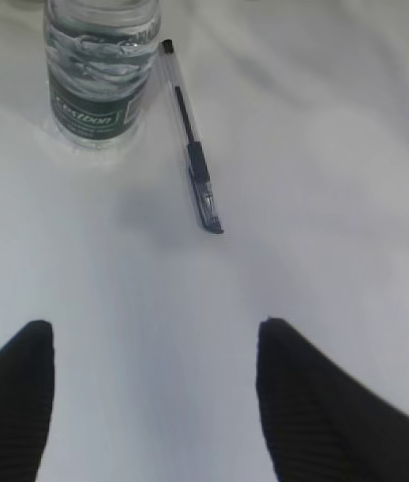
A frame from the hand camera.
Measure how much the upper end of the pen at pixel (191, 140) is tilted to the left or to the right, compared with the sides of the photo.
left by 14°
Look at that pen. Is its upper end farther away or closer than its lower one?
farther away
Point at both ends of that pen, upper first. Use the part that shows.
(166, 40) and (214, 234)
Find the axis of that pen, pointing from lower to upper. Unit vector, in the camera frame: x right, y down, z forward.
x=-0.23, y=-0.95, z=0.19
